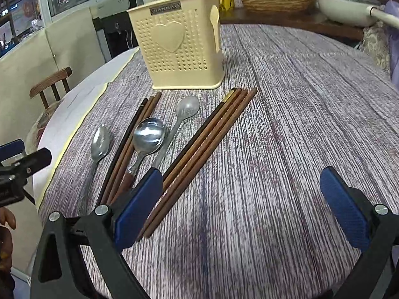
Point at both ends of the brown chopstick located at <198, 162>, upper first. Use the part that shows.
<254, 87> and <144, 236>

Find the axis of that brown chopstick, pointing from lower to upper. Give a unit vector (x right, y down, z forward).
[0.54, -0.70, 0.47]

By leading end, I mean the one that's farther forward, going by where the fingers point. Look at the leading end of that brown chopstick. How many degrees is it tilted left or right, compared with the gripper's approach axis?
27° right

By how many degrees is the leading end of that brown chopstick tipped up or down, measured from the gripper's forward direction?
26° up

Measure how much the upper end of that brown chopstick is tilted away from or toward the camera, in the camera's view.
32° away

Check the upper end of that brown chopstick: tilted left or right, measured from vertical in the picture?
Right

